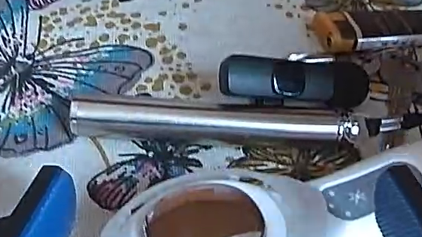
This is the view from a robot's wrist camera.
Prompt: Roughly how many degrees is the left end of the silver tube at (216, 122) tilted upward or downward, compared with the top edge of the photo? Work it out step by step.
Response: Ends: left (69, 112); right (364, 127)
Result: 3 degrees up

